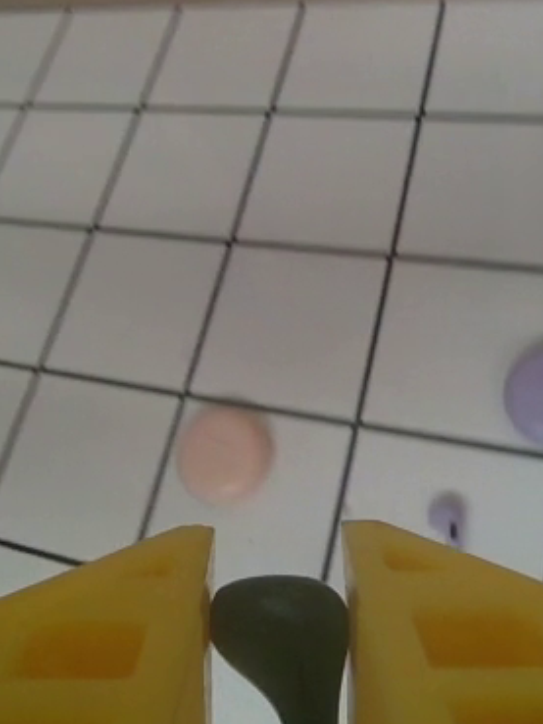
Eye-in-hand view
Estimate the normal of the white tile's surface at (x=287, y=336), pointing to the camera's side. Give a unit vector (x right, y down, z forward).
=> [-0.26, -0.37, -0.89]
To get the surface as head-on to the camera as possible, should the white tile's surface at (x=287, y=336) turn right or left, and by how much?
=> turn it right by 16°
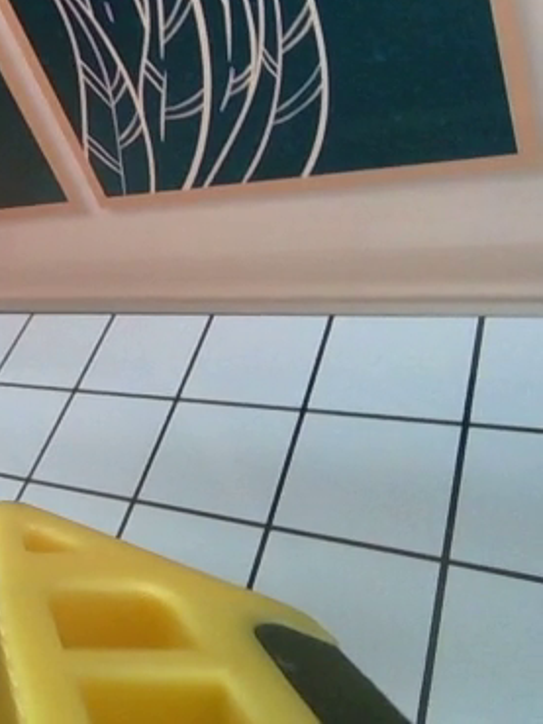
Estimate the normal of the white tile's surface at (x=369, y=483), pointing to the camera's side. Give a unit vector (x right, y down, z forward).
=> [-0.25, -0.67, -0.70]
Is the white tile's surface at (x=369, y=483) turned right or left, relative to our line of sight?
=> left
